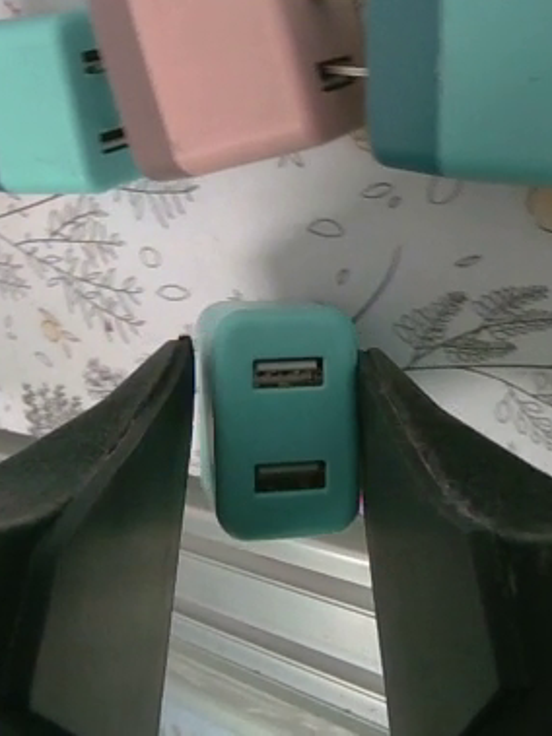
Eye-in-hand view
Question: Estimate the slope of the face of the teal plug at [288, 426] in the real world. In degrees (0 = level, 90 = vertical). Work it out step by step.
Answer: Normal (right, down, forward): [0.10, 0.15, -0.98]
Up: [-0.60, 0.44, -0.67]
Result: 48°.

